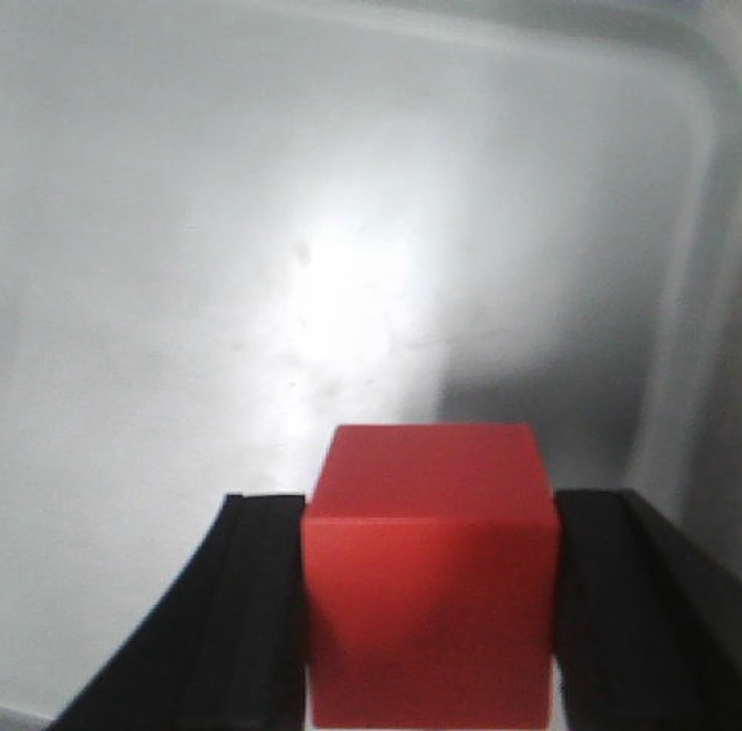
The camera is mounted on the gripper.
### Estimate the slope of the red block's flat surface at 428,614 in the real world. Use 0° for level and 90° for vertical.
13°

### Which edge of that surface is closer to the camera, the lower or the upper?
The upper edge

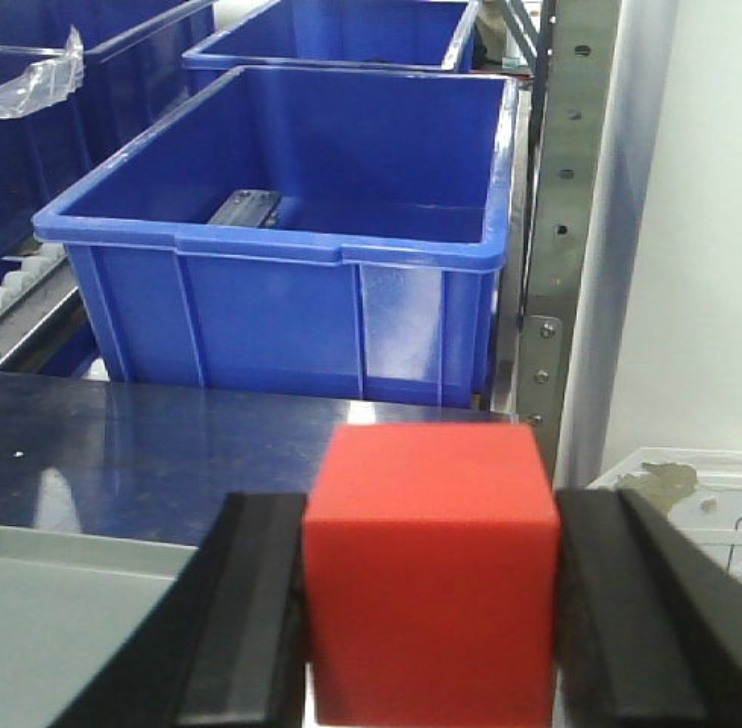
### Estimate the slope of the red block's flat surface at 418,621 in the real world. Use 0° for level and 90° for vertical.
84°

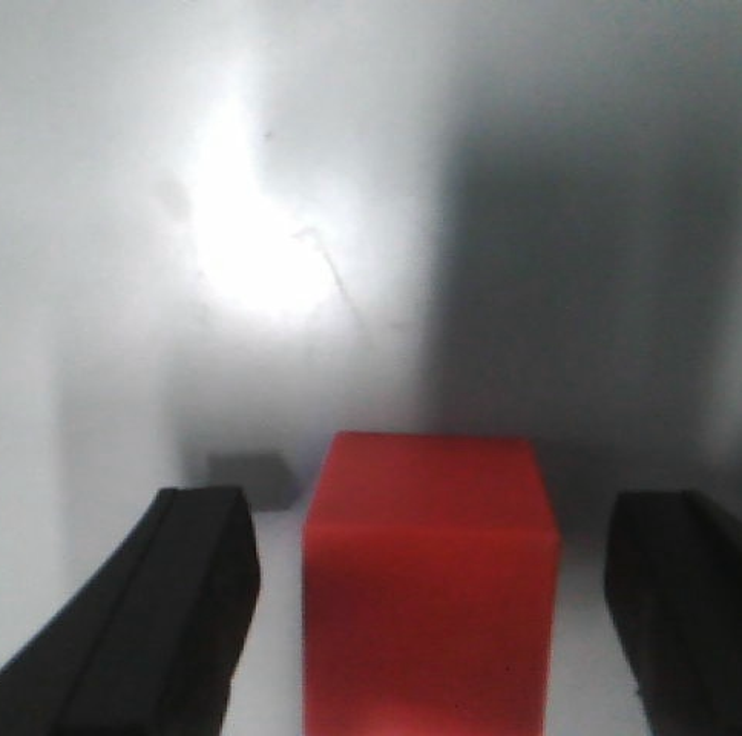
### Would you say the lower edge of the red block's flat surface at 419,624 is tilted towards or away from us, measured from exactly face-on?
Away from us

